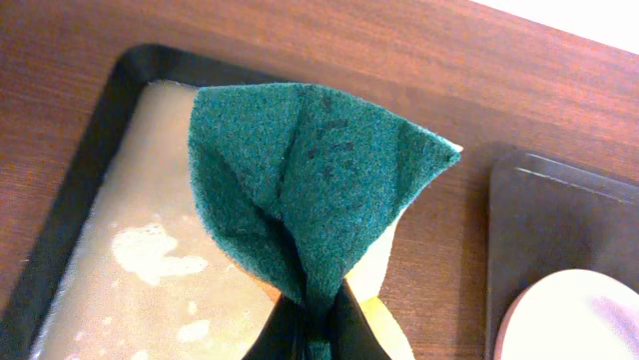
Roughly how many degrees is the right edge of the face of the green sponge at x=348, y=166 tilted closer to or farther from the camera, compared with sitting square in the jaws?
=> Closer by 1 degree
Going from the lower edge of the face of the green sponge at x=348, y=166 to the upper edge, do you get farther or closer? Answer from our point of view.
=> Farther
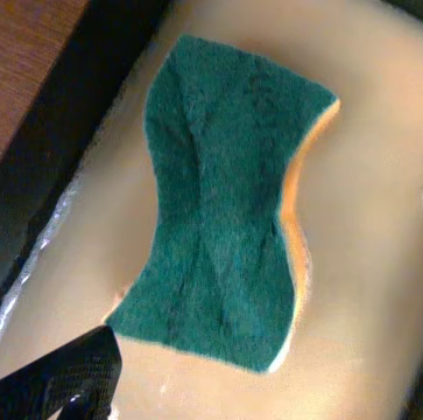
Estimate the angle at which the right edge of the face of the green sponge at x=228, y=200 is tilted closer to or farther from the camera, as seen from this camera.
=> Closer by 6 degrees
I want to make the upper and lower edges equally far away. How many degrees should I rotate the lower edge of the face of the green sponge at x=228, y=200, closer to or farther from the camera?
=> Turn it farther from the camera by 7 degrees
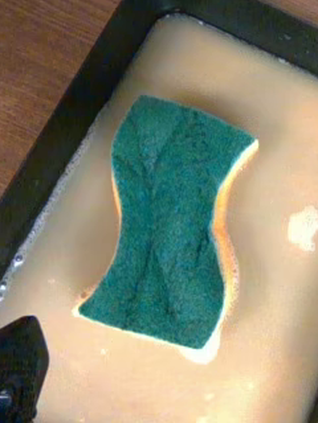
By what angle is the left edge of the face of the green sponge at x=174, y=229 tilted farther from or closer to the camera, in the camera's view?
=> Farther by 3 degrees
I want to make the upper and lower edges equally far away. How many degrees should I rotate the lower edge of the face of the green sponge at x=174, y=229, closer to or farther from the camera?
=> Turn it farther from the camera by 8 degrees
